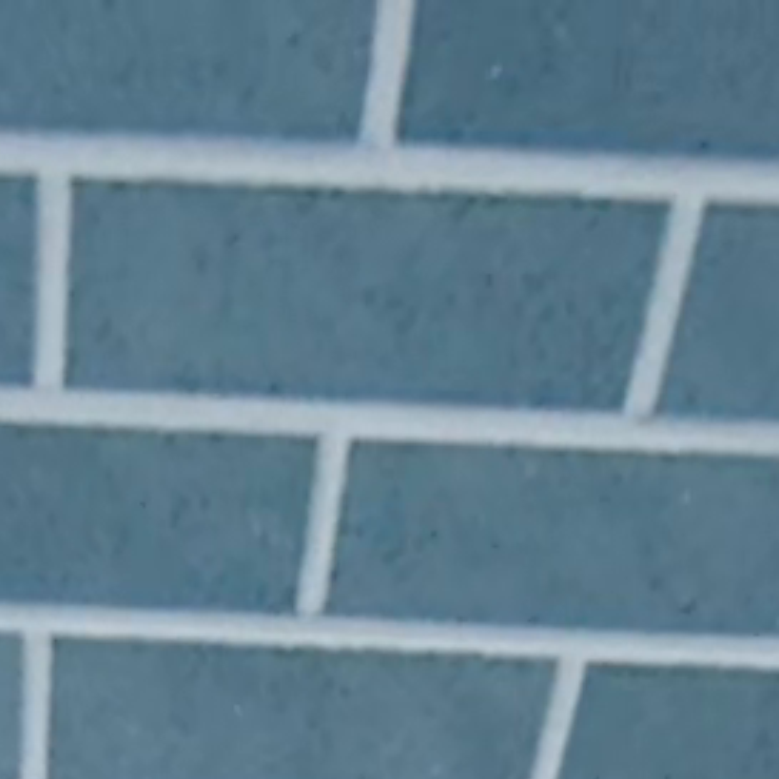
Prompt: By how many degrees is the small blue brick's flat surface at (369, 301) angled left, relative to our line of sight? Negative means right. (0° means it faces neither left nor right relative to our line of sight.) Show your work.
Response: Normal (right, down, forward): x=0.07, y=0.38, z=-0.92
Result: -4

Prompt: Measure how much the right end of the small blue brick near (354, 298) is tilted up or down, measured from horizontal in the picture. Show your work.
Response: Ends: right (646, 311); left (71, 284)
Result: 3 degrees down

